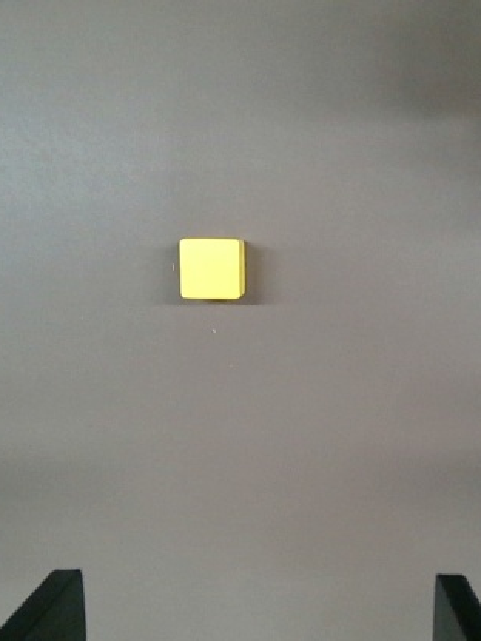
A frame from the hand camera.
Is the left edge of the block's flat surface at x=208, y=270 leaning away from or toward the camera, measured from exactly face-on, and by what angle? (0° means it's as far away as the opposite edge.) 7 degrees away.
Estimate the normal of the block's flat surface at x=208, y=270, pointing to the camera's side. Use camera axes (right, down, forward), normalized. (-0.07, 0.12, -0.99)
